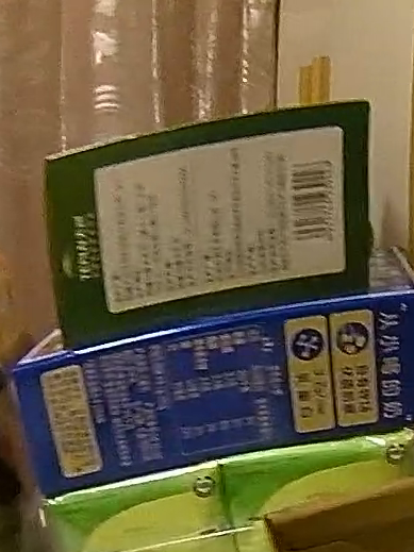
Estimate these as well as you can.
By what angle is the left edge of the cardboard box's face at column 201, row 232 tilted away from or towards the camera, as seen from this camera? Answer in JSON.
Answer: {"direction": "away", "degrees": 7}
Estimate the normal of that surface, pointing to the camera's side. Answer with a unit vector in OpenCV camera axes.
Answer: [-0.10, 0.17, -0.98]
